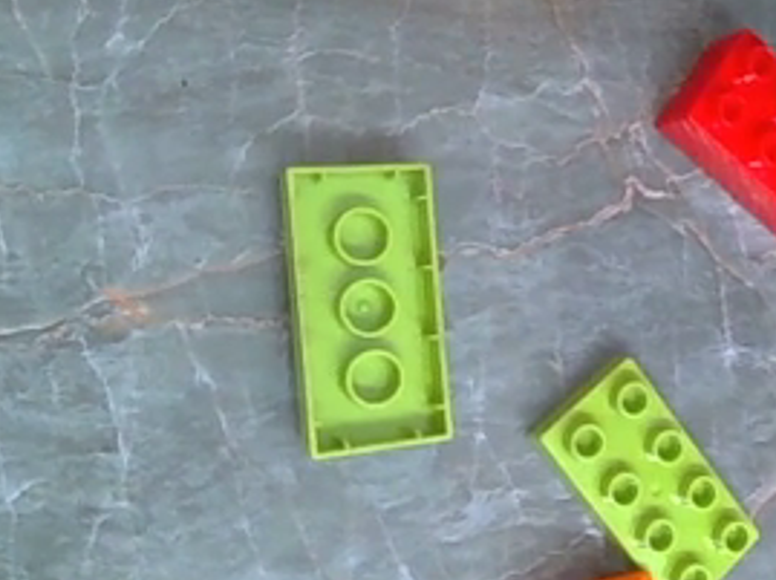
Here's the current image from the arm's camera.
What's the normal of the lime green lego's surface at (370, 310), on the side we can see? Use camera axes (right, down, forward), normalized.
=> x=0.27, y=-0.01, z=-0.96
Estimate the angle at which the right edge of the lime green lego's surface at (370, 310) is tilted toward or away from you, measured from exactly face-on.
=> 15 degrees away from me.
